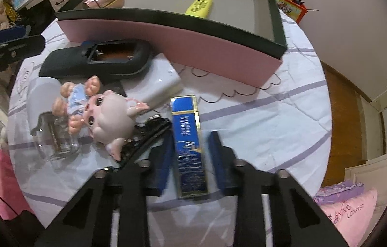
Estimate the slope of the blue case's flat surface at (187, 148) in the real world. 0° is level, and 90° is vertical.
3°
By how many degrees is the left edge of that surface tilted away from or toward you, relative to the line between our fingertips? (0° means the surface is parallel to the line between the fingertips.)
0°
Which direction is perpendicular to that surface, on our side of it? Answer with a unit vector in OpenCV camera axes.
x=0.02, y=-0.27, z=-0.96
